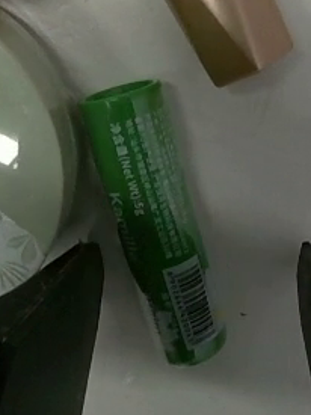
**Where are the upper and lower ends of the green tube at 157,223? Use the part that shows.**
117,87 and 199,363

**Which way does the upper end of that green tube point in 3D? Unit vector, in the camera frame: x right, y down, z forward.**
[-0.27, -0.91, -0.30]

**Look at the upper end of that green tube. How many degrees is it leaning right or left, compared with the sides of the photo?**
17 degrees left

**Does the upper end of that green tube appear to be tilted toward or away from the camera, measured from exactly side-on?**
toward

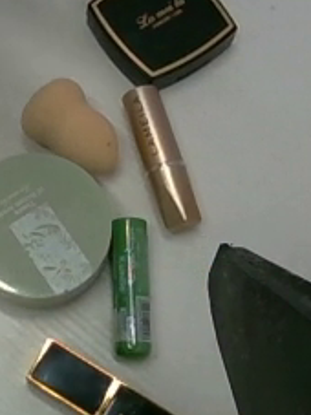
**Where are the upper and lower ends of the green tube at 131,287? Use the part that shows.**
129,218 and 132,359

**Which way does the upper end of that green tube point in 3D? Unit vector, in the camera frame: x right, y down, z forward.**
[-0.03, -0.96, 0.30]

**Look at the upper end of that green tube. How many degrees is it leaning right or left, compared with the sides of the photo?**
1 degree left

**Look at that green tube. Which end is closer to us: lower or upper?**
lower

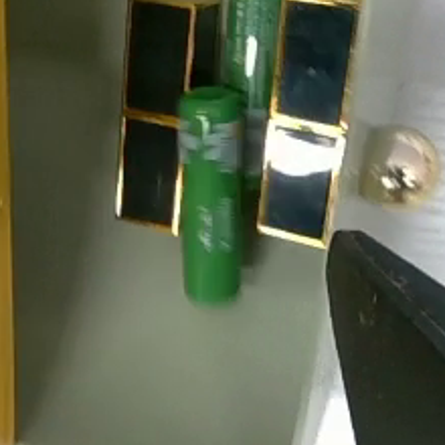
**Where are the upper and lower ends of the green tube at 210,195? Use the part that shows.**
208,87 and 212,304

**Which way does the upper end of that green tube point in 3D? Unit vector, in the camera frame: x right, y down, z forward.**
[-0.01, -0.87, -0.49]

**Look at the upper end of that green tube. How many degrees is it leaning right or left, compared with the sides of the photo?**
1 degree left

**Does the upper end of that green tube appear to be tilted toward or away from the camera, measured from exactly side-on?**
toward

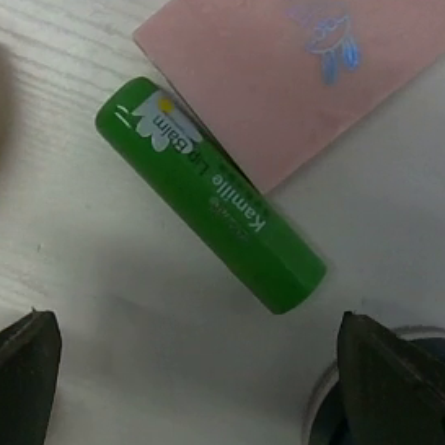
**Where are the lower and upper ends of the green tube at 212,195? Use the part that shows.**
306,298 and 116,91

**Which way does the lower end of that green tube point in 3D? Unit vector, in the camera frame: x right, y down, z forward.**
[0.66, 0.73, 0.18]

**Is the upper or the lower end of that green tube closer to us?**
upper

